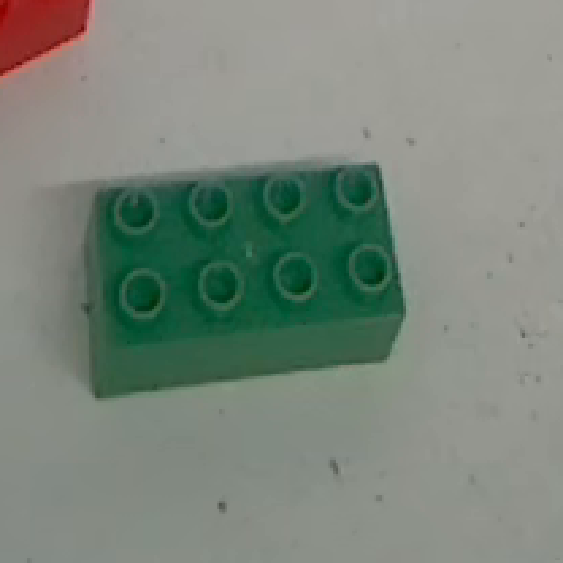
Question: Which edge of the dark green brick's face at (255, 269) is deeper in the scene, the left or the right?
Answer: right

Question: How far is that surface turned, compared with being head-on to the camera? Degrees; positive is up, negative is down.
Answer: 23

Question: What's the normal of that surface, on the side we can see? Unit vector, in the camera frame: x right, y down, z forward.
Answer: [0.18, -0.37, -0.91]

